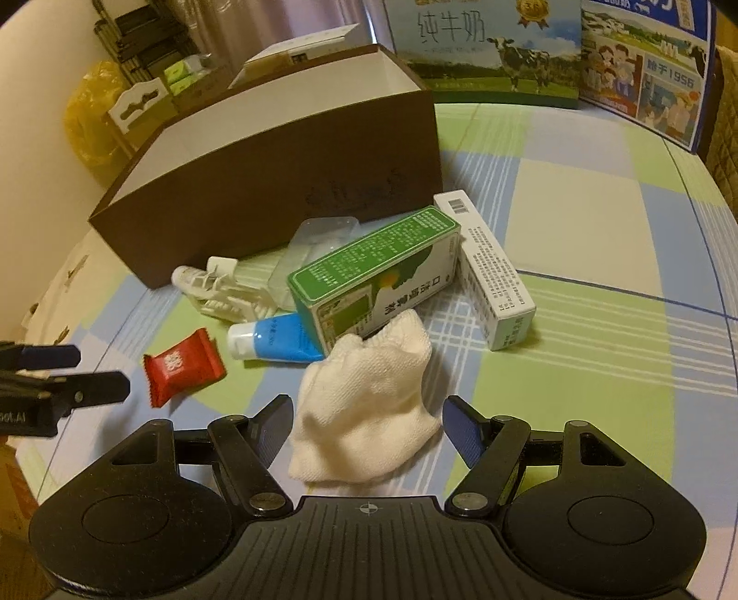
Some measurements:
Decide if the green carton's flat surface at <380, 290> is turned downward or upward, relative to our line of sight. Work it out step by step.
Normal (right, down, forward): x=0.57, y=0.56, z=-0.61
Result: down
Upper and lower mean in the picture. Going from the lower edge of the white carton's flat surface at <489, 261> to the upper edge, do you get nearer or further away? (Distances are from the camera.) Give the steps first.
Normal (right, down, forward): x=-0.23, y=-0.59, z=-0.78
Result: further away
